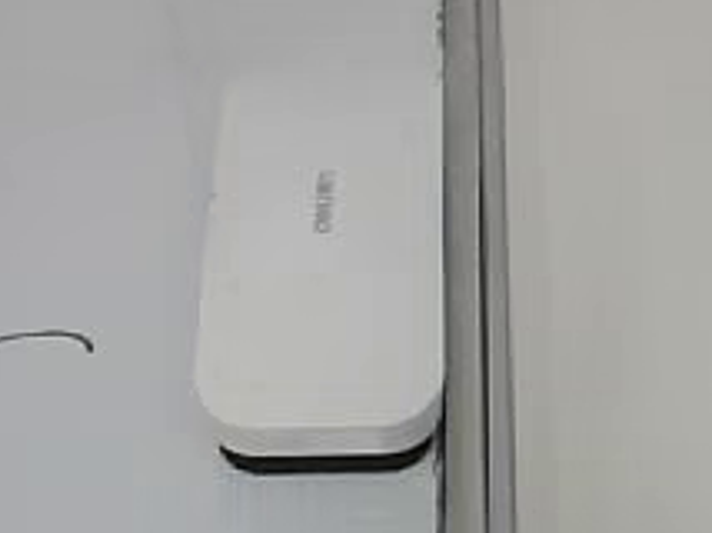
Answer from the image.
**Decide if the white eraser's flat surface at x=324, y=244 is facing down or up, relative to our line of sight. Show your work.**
Normal (right, down, forward): x=-0.05, y=-0.74, z=-0.67
Result: up

